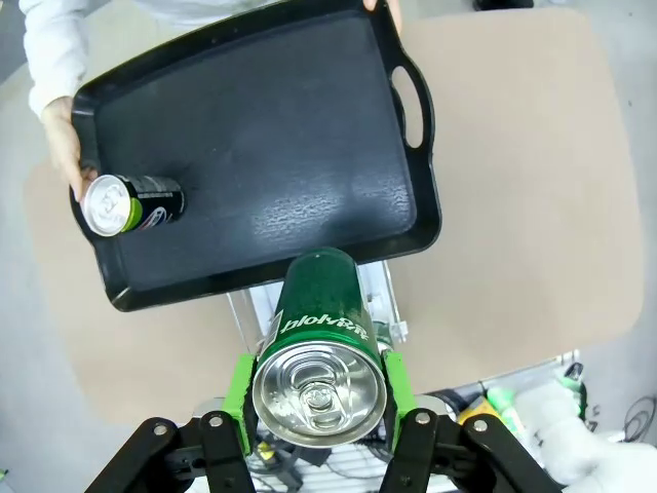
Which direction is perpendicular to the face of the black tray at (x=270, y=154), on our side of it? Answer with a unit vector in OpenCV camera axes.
(-0.09, 0.16, -0.98)
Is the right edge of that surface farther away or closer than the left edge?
closer
